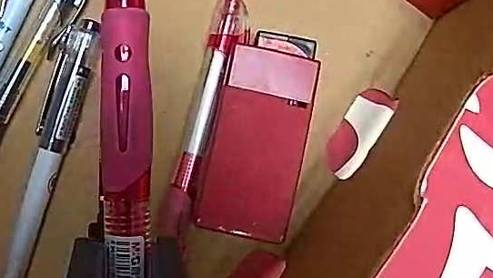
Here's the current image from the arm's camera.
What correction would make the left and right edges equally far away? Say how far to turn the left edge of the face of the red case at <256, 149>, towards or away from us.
turn it away from us by 5°
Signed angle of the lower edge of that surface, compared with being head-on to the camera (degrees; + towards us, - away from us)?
0
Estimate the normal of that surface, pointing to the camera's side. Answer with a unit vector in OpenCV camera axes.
[0.07, -0.01, -1.00]
